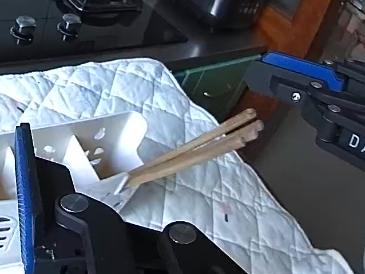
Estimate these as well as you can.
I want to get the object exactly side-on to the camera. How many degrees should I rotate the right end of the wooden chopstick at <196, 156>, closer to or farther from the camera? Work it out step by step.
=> Ends: right <264, 126>; left <126, 182>
Axis, left to right (right, down, forward): (0.76, -0.32, -0.57)
Result: Turn it farther from the camera by 35 deg.
